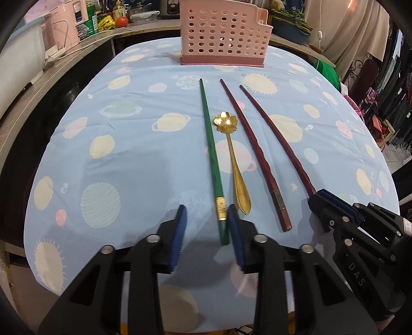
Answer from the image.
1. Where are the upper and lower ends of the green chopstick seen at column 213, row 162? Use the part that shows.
column 200, row 78 and column 225, row 245
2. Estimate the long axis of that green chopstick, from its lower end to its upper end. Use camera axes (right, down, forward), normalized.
[-0.10, -0.86, 0.50]
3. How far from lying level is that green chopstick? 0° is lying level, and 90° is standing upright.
0 degrees
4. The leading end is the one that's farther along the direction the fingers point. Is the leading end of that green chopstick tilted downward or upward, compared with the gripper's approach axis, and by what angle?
Upward by 44 degrees
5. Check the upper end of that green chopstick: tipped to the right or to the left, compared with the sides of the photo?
To the left
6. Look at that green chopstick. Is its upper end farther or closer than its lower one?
Farther
